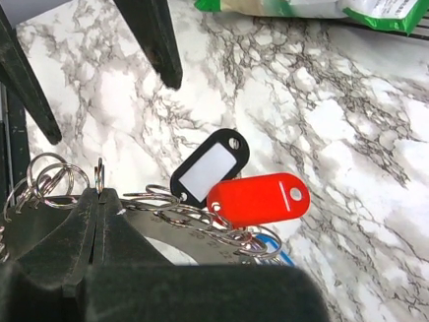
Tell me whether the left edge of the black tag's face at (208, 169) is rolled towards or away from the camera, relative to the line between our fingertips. towards
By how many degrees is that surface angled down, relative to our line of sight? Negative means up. -20
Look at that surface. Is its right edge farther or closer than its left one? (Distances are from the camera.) farther
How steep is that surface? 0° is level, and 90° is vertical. 30°
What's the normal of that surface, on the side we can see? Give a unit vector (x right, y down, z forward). (0.37, -0.34, -0.86)
